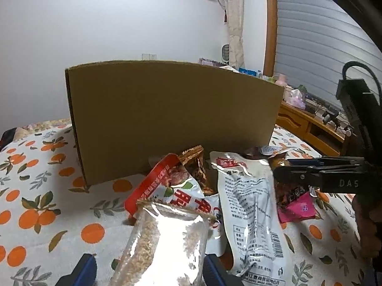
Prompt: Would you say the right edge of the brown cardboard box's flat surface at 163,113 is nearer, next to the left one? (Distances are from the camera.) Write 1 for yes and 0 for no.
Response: 0

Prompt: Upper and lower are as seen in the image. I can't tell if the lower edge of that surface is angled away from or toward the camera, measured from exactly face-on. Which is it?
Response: Away.

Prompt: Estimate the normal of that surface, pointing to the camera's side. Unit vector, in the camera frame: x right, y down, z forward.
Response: x=0.54, y=0.46, z=-0.71

